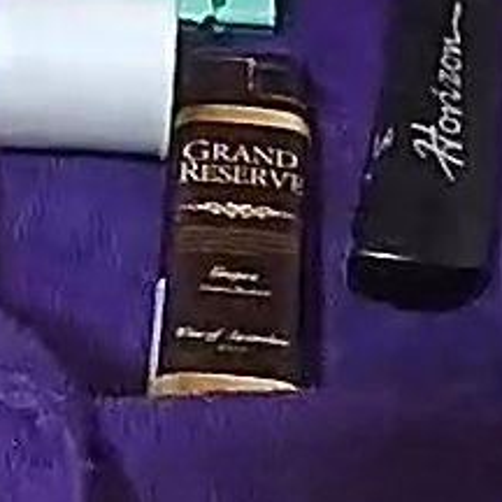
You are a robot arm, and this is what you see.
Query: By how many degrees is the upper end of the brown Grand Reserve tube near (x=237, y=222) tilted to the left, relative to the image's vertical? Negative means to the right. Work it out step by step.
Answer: Ends: upper (x=243, y=45); lower (x=230, y=399)
Result: -2
